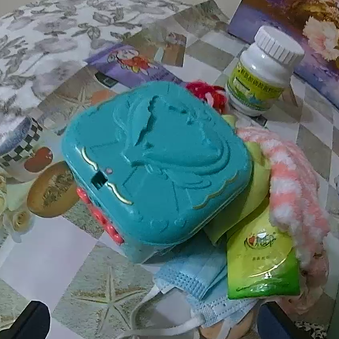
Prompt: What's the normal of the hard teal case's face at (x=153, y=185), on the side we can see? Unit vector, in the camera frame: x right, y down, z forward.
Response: x=0.21, y=-0.46, z=-0.86

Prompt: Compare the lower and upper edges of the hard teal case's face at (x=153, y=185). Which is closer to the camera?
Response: Lower

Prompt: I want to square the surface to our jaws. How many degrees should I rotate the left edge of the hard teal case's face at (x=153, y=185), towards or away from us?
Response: Turn it away from us by 7°

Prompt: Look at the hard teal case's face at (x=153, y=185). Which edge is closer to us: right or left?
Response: Left

